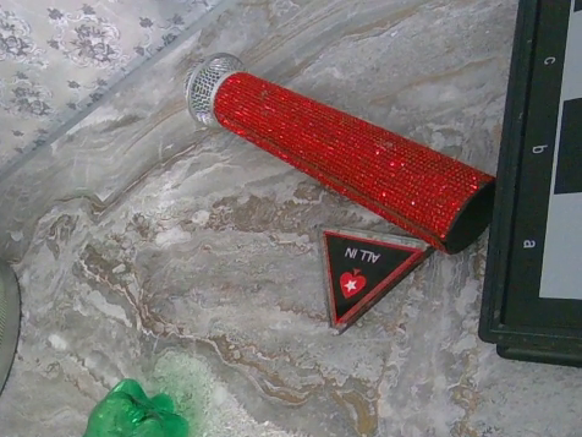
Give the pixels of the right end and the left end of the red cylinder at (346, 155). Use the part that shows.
(485, 227) and (216, 89)
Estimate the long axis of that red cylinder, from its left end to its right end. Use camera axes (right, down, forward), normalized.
(0.65, 0.46, -0.60)
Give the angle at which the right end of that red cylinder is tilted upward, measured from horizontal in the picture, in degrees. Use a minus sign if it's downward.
-27
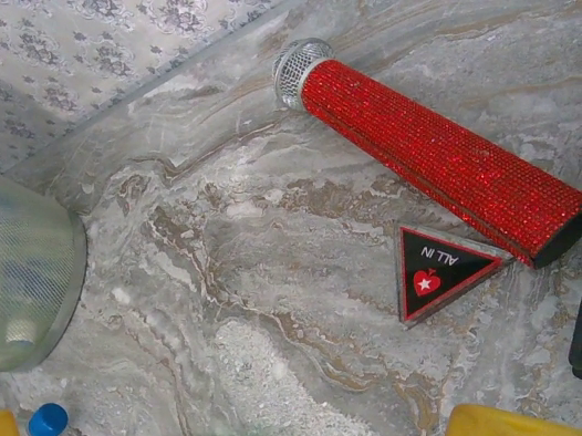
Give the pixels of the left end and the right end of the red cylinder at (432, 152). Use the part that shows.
(308, 73) and (573, 244)
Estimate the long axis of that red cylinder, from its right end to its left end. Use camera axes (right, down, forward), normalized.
(-0.55, -0.58, 0.60)
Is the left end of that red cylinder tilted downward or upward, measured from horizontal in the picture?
up
